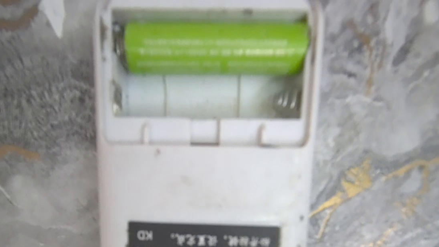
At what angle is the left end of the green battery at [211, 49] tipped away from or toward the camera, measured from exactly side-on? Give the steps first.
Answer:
Ends: left [117, 50]; right [308, 48]
Axis, right to left (right, down, forward): [-1.00, -0.01, -0.03]
Result: 0 degrees
